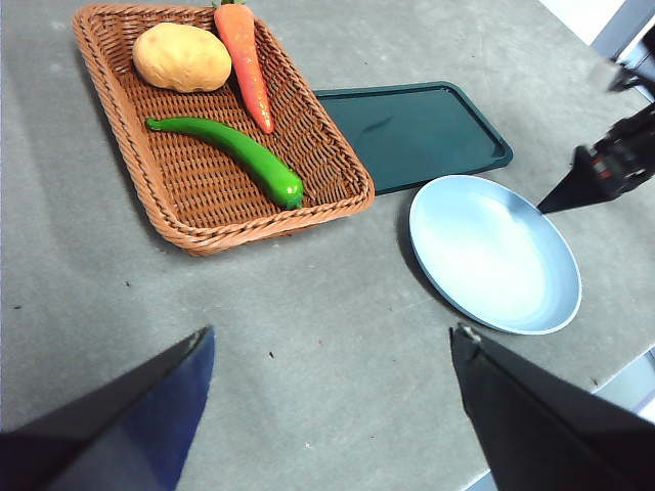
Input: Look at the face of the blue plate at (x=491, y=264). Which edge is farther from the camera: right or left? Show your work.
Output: Normal (right, down, forward): (0.29, -0.58, -0.76)
Result: Right.
